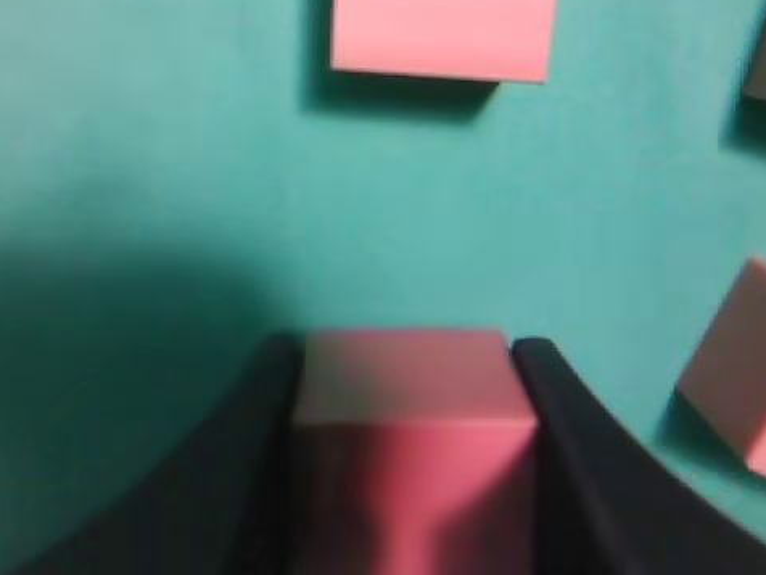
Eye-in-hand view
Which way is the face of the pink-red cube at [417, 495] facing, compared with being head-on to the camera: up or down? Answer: Down
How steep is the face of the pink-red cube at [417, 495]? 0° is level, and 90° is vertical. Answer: 4°
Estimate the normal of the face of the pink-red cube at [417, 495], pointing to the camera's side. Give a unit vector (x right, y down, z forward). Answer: x=-0.02, y=0.32, z=-0.95
